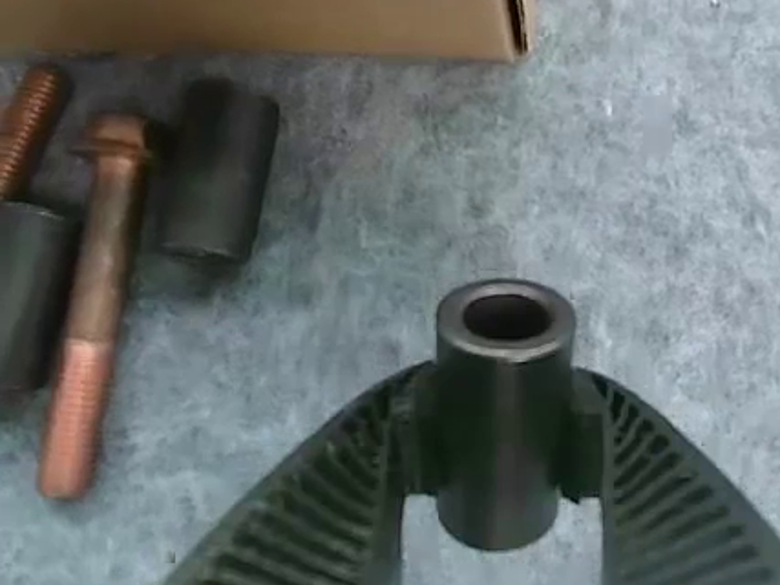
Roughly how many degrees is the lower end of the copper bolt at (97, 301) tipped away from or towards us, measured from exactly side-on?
2° towards us.

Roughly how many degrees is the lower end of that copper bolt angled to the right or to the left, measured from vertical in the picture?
11° to the left.

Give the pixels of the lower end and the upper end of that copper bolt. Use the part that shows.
(61, 498) and (133, 116)

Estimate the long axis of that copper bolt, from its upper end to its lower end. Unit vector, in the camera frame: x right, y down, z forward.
(-0.12, 0.99, -0.08)

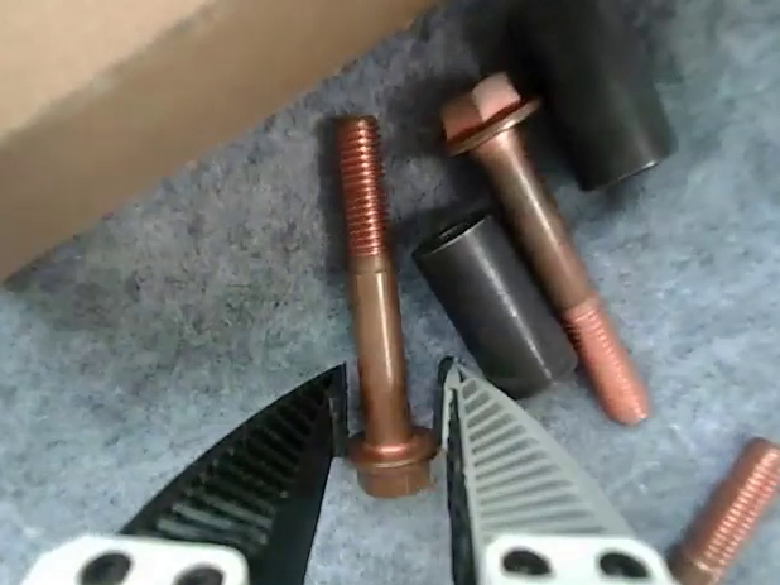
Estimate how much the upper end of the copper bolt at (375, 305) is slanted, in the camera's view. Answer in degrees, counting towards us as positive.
7

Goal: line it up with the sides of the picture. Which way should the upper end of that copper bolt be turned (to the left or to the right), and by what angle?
Turn it 6° to the right.

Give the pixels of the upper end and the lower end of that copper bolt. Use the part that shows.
(354, 114) and (396, 497)

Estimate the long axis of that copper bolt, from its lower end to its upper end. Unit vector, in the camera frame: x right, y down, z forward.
(-0.11, -0.99, -0.08)

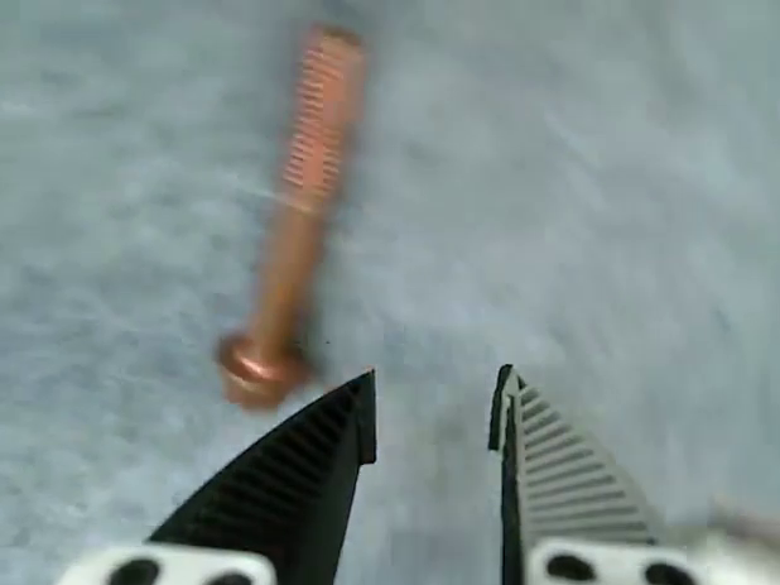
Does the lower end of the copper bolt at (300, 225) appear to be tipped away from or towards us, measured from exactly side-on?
Away from us.

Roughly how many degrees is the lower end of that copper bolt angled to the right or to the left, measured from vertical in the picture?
14° to the left.

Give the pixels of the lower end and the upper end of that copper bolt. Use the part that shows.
(254, 408) and (347, 30)

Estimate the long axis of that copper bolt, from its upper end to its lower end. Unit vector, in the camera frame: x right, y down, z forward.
(-0.29, 0.84, 0.45)

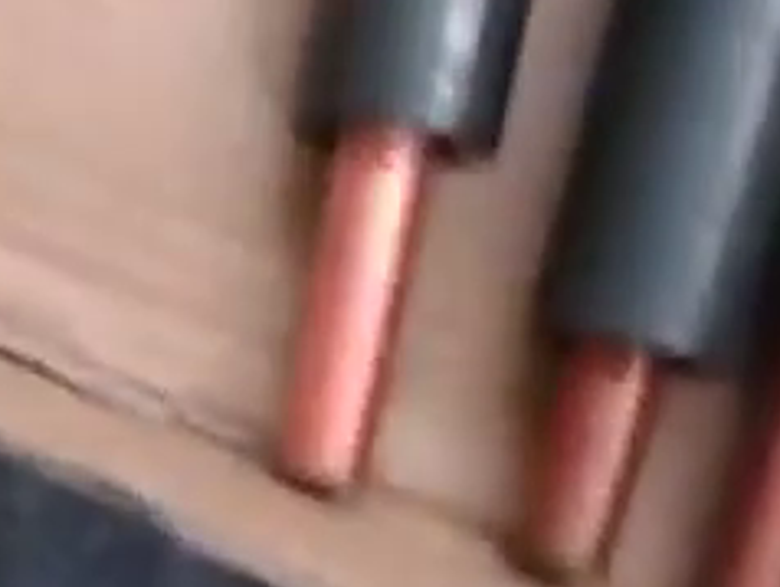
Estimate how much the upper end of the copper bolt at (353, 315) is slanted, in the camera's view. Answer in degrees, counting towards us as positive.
-6

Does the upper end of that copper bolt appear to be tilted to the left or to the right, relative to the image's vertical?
To the right.

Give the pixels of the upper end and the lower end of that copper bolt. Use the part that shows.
(390, 127) and (318, 490)

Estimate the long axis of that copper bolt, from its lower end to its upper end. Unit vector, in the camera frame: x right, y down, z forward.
(0.19, -0.98, 0.12)

